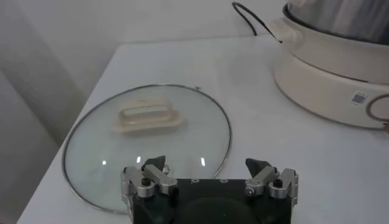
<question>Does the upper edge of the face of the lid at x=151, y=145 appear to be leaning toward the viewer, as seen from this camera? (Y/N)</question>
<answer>N</answer>
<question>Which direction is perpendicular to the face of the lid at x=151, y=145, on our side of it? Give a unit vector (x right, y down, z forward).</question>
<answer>[-0.04, -0.73, -0.68]</answer>
